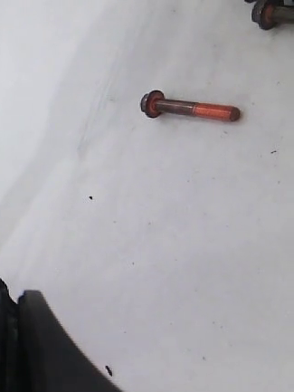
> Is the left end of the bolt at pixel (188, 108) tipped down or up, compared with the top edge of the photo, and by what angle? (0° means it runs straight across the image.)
7 degrees up
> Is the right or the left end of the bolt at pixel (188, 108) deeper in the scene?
left
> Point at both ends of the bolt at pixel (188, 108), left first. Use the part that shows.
(140, 103) and (240, 115)
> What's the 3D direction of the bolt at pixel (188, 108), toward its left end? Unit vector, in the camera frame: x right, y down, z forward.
x=-0.70, y=-0.27, z=0.66
